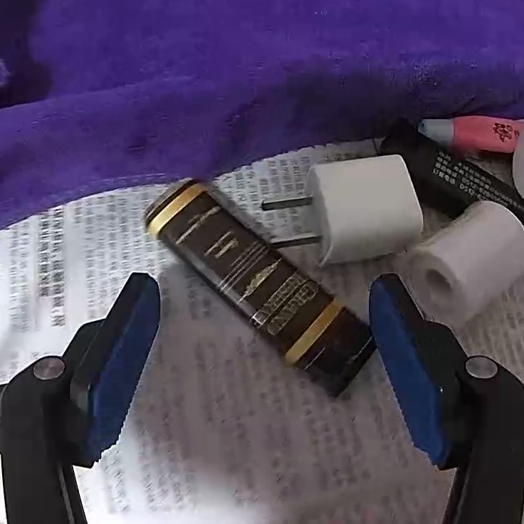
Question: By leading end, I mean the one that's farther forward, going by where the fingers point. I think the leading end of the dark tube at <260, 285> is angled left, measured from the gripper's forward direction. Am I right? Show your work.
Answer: Ends: left <164, 193>; right <360, 373>
Axis, right to left (right, down, forward): x=-0.73, y=-0.67, z=0.16
Fingers: x=0.00, y=-0.46, z=0.89
Result: yes

